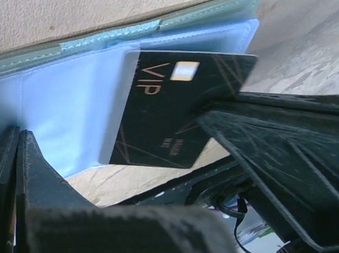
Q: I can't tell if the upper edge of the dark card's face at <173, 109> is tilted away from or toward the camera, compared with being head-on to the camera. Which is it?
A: Toward
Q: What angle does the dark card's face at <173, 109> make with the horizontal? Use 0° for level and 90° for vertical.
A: 25°
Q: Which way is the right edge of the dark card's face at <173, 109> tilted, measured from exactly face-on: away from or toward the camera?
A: Away
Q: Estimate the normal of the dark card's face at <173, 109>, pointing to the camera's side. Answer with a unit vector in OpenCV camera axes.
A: x=0.22, y=0.73, z=-0.64
